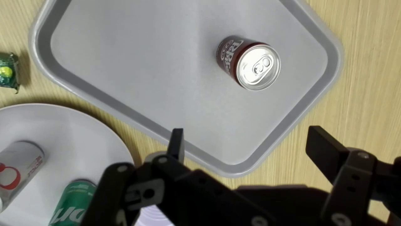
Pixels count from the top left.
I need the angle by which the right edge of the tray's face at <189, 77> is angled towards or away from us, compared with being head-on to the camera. 7 degrees away from us
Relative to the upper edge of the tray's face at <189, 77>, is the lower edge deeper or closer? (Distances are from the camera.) deeper
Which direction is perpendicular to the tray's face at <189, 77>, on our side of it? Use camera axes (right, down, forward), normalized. (0.16, 0.39, -0.91)
